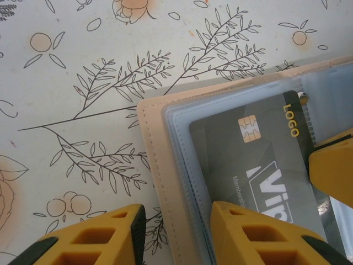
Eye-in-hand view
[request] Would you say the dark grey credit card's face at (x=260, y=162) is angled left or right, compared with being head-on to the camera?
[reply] Right.
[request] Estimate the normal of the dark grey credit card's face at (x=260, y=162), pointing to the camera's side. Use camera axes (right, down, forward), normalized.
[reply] [0.17, -0.01, -0.99]
